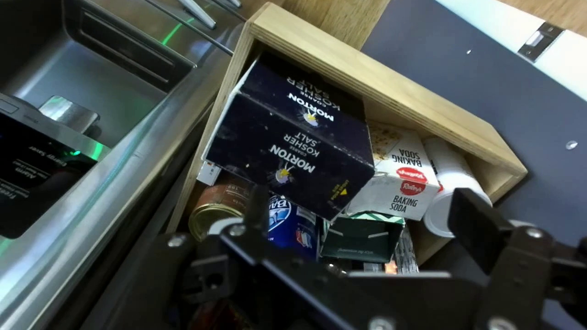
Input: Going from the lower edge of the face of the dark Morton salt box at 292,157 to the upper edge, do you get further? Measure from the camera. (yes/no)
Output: No
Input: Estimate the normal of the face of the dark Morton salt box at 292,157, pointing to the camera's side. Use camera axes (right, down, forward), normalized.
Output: x=-0.09, y=0.53, z=-0.84
